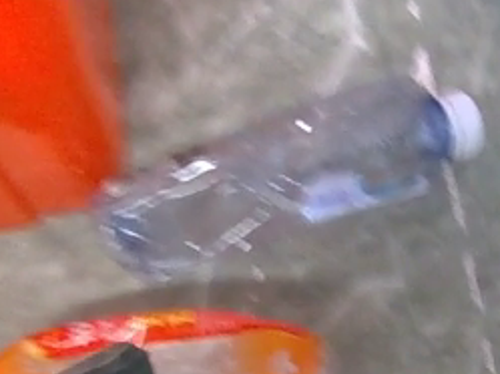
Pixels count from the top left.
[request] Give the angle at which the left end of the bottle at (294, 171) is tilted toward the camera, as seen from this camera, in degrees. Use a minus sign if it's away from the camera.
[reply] 7
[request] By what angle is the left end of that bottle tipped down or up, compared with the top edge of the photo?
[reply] 20 deg down
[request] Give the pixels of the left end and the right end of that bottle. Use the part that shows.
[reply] (105, 240) and (477, 105)
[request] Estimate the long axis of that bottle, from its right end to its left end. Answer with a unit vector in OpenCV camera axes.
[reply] [-0.93, 0.35, -0.07]
